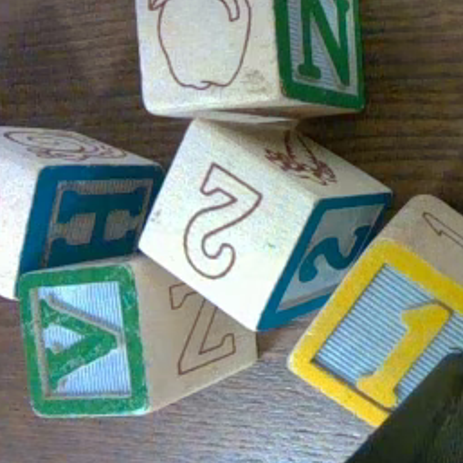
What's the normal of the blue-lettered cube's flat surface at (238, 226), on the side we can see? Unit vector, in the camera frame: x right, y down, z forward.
[-0.67, 0.12, -0.74]
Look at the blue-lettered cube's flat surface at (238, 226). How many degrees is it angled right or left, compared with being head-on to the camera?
Left by 42°.
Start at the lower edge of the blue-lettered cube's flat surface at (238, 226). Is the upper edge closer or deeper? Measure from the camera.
Closer.
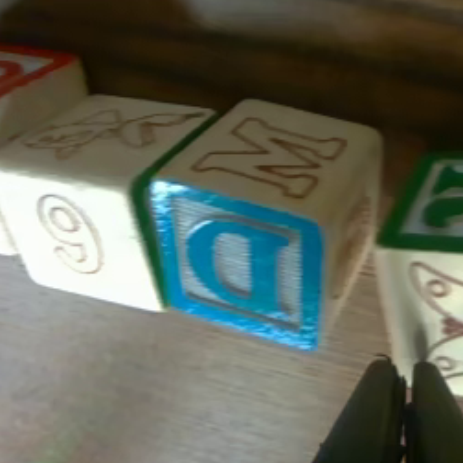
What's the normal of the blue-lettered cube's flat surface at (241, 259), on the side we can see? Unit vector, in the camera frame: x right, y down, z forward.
[-0.47, 0.51, -0.72]
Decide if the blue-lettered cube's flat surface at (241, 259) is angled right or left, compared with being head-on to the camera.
Left.
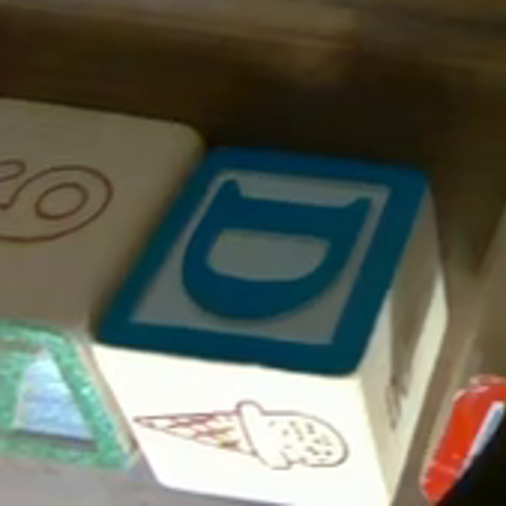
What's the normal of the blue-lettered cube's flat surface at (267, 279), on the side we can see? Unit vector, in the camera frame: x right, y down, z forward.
[-0.17, -0.59, -0.79]
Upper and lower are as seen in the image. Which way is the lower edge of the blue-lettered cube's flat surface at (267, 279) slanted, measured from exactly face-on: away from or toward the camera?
Toward.
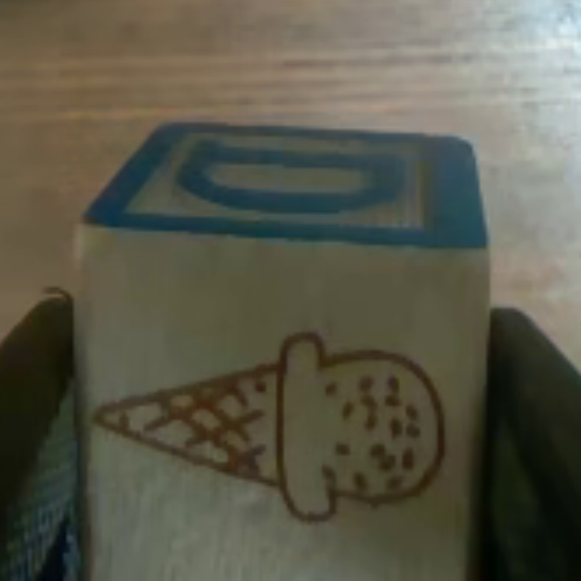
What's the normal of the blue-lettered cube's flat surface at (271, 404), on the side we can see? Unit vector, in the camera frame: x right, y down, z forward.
[-0.08, 0.38, -0.92]
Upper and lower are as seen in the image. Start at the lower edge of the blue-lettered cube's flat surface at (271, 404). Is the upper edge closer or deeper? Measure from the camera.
Closer.
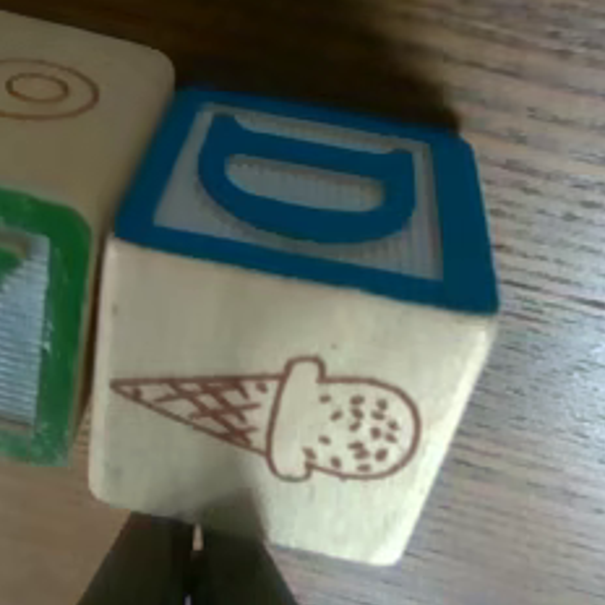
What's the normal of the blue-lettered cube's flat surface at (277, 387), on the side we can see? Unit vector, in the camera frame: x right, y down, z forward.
[-0.05, 0.58, -0.81]
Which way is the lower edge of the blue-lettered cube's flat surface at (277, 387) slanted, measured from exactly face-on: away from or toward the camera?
Away.
